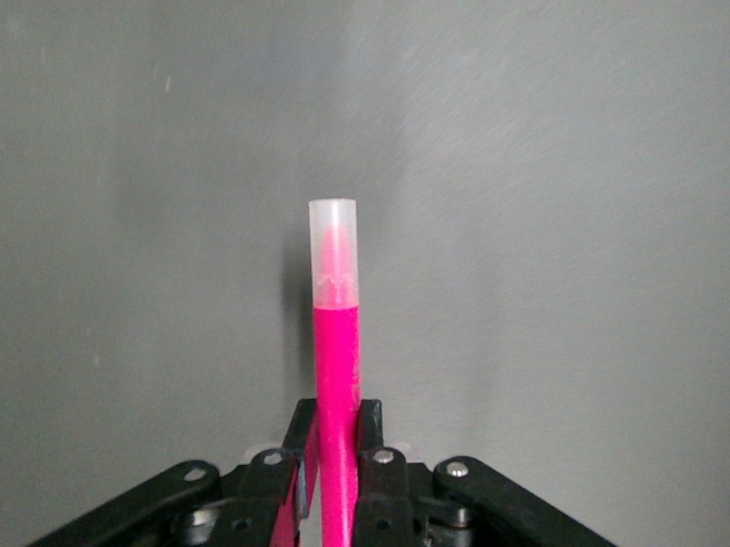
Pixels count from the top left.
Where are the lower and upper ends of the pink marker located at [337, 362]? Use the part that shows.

[341, 546] and [334, 199]

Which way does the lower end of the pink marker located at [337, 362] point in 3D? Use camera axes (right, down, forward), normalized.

x=0.02, y=1.00, z=0.01

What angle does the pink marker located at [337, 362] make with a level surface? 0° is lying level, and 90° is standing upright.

3 deg

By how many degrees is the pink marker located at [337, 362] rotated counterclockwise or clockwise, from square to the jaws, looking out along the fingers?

0 deg

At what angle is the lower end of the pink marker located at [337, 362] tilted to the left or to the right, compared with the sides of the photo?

To the right by 1 deg

